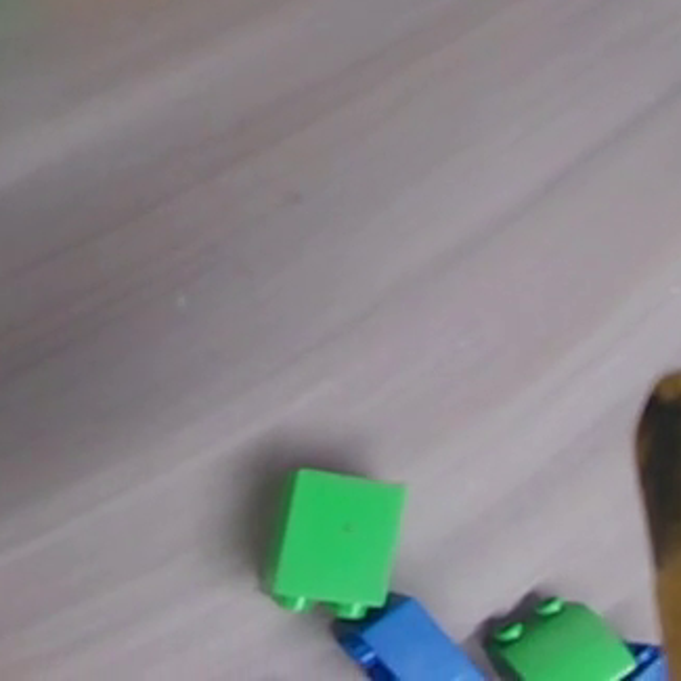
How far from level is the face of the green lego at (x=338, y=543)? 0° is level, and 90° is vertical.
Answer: 2°
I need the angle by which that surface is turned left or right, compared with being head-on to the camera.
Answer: 10° right
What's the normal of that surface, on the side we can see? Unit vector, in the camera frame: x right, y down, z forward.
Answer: x=0.17, y=-0.20, z=-0.97
